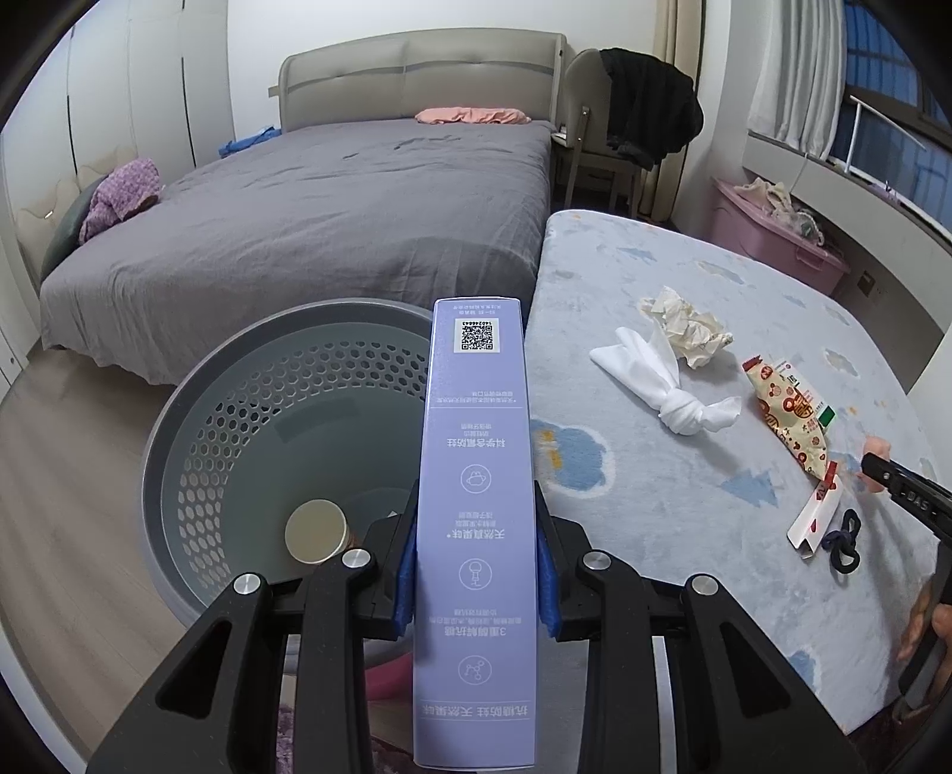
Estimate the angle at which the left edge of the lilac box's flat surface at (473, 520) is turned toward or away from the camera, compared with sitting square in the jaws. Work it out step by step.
Normal (right, down, forward): [0.00, -0.54, -0.84]
Line between the fingertips: [1.00, 0.01, 0.01]
Result: 1 deg away from the camera.
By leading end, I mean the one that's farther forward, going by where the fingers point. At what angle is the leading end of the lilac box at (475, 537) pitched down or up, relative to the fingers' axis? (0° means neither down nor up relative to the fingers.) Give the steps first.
Ends: upper (475, 297); lower (475, 770)
Axis, lower to upper (right, down, forward): [0.00, -0.84, 0.54]
Fingers: [-0.01, -0.23, 0.97]
Result: 44 deg up.
